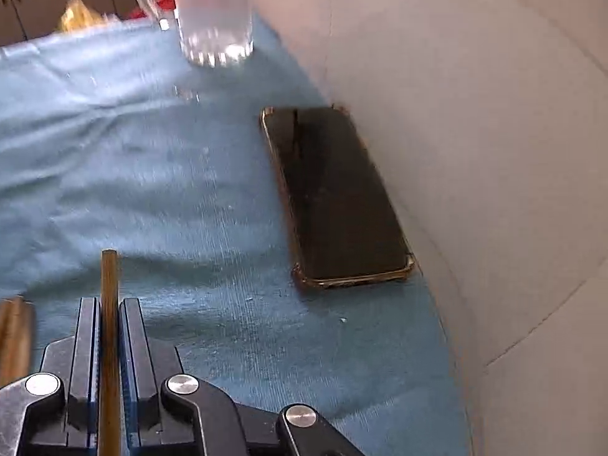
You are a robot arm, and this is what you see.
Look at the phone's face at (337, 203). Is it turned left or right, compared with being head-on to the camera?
right
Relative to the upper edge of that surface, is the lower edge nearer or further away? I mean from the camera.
nearer
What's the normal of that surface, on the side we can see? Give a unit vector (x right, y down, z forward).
x=0.13, y=-0.59, z=-0.79
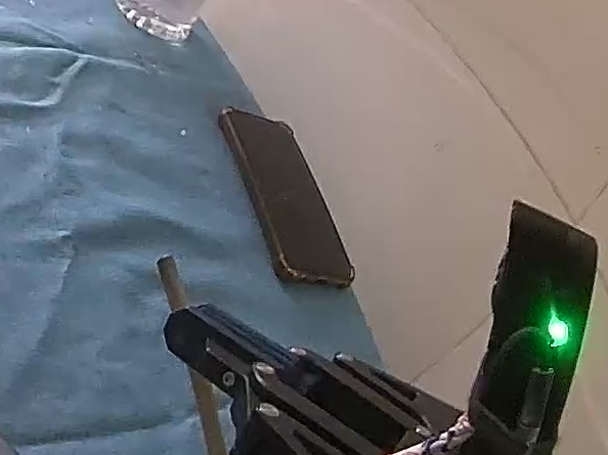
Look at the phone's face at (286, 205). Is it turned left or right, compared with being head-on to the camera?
right
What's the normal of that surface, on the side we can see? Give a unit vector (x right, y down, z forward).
x=0.59, y=-0.62, z=-0.52
